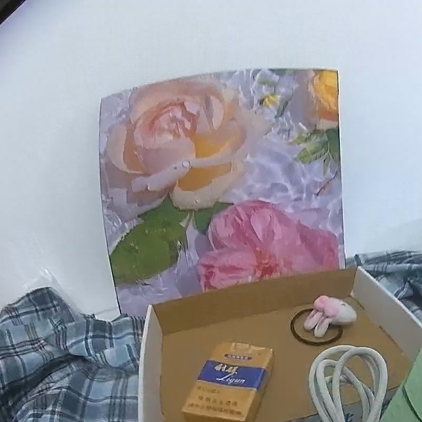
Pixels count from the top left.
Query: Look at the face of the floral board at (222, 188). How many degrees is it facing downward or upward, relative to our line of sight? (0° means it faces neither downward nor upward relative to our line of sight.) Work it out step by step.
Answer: Normal (right, down, forward): x=-0.02, y=-0.02, z=-1.00
Result: Upward by 5 deg.
